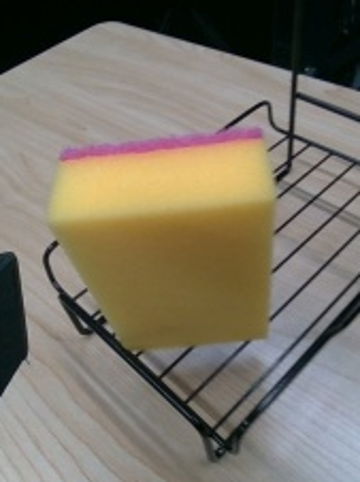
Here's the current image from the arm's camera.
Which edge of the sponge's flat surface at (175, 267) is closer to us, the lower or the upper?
upper
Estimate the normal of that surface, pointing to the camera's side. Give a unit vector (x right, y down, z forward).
(0.02, 0.82, -0.57)
